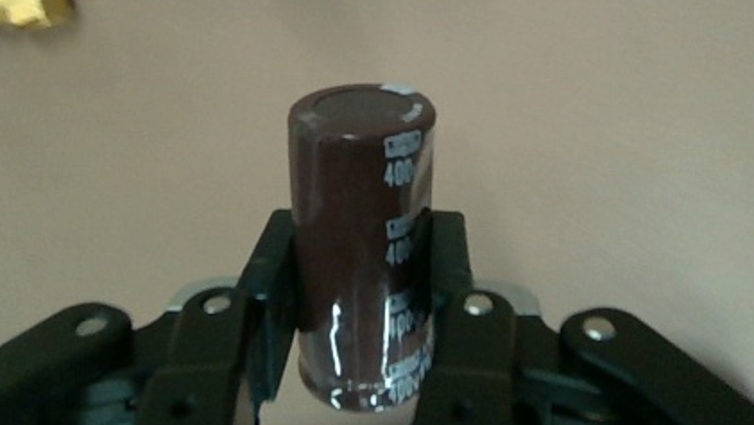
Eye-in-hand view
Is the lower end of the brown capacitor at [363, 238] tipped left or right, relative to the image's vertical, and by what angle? 0°
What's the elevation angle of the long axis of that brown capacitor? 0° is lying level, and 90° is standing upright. 9°
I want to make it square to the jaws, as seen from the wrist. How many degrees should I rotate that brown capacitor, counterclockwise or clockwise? turn it counterclockwise by 2°
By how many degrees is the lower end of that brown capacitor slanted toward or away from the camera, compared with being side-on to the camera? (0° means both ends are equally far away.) away by 30°
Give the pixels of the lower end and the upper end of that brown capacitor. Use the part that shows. [364, 411] and [362, 84]
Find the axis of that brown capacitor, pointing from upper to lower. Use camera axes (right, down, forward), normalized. (0.01, 0.89, 0.45)
